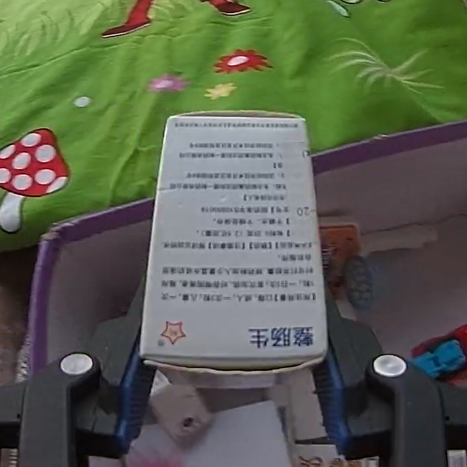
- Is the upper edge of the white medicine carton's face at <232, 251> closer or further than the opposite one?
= further
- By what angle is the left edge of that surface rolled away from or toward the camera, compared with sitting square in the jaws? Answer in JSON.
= {"direction": "away", "degrees": 1}
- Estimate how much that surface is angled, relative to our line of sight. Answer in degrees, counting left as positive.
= 1
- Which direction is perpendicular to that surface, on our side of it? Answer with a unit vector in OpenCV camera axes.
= (-0.01, -0.44, -0.90)
